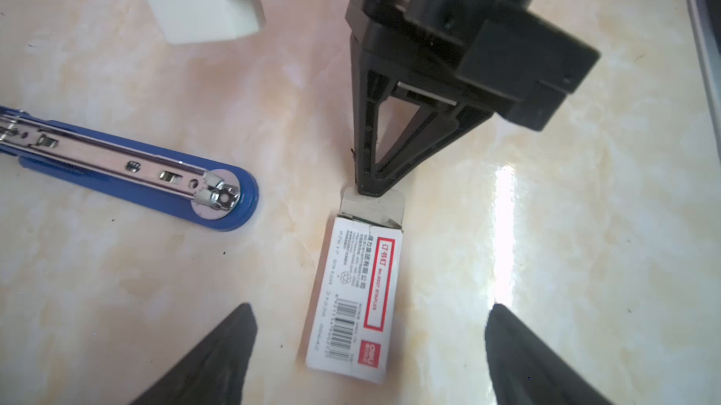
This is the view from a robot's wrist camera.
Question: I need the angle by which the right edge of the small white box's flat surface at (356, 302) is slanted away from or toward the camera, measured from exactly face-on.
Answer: Toward the camera by 5 degrees.

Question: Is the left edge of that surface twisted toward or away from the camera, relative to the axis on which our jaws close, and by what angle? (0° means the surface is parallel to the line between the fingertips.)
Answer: Away from the camera by 2 degrees.

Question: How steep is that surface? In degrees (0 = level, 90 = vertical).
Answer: 1 degree.

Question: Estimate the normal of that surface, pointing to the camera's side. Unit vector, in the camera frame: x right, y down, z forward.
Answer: x=-0.07, y=-0.19, z=-0.98

